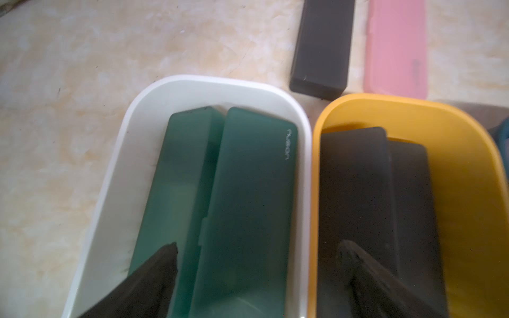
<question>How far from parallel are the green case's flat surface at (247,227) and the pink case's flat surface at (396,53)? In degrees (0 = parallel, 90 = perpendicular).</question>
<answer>3°</answer>
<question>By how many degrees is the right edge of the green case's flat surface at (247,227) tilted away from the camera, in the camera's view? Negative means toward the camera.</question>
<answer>2</answer>
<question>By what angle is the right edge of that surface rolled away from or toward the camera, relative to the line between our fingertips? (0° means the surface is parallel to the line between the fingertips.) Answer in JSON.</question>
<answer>{"direction": "away", "degrees": 5}</answer>
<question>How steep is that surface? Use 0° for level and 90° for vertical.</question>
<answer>3°</answer>
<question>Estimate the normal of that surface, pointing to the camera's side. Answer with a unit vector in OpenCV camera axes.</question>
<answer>[0.08, -0.24, -0.97]</answer>
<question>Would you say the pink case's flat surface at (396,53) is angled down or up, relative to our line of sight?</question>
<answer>Up</answer>
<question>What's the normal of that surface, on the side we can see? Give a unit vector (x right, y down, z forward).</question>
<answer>[0.03, -0.26, -0.97]</answer>
